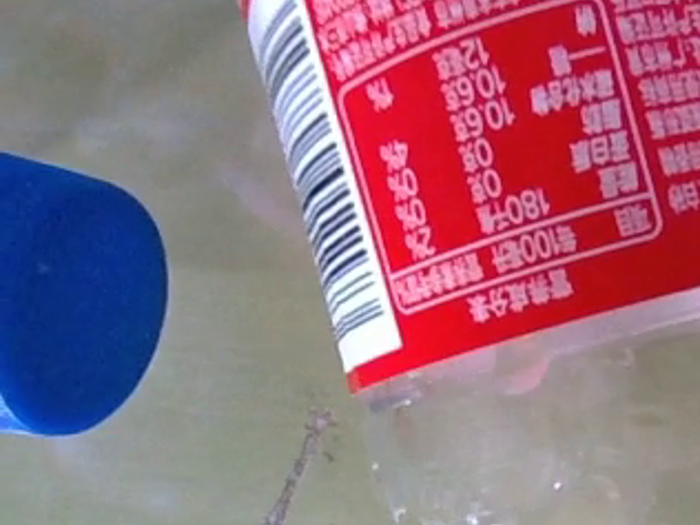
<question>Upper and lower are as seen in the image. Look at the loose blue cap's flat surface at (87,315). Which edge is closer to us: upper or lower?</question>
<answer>Upper</answer>
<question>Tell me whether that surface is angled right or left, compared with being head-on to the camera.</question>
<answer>Right</answer>
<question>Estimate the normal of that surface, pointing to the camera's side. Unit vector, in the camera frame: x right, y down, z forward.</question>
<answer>x=0.85, y=0.20, z=-0.48</answer>
